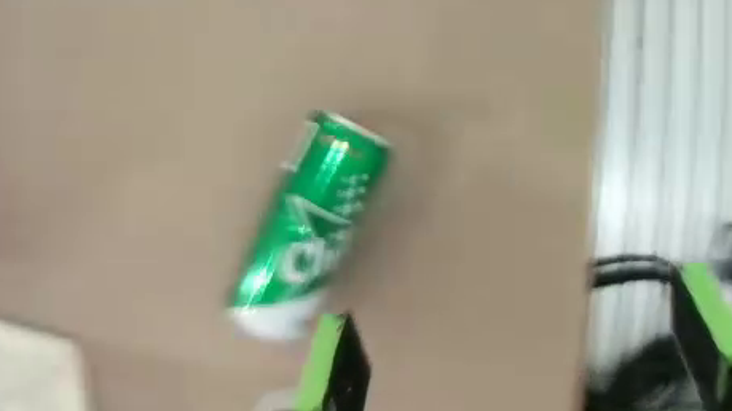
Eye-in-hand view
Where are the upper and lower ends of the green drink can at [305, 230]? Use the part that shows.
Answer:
[352, 122] and [261, 339]
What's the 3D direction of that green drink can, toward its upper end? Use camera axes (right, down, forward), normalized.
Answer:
x=0.40, y=-0.91, z=-0.10
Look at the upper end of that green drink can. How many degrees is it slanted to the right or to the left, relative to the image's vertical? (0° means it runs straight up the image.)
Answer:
23° to the right
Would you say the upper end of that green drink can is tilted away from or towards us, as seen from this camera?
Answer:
towards us
